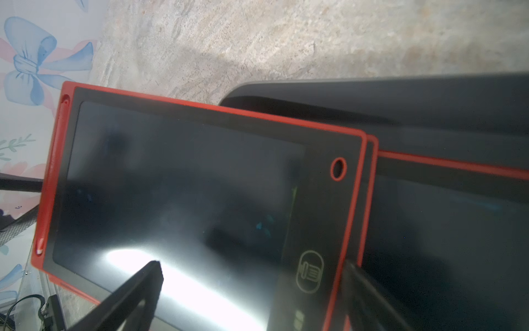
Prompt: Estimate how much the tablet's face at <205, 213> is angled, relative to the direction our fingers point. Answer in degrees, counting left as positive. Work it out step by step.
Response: Normal (right, down, forward): x=-0.22, y=-0.08, z=-0.97
Fingers: x=-0.05, y=-0.45, z=0.89
Result: 18

